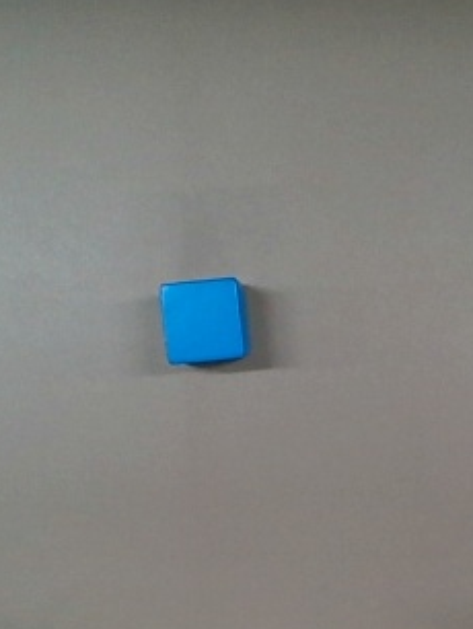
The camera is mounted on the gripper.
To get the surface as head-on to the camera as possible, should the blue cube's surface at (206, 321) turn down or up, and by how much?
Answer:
Turn it 1 degree down.
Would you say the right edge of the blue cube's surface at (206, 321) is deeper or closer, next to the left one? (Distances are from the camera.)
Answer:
Closer.
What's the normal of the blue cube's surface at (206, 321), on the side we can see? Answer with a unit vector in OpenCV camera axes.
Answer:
[-0.17, -0.04, -0.98]
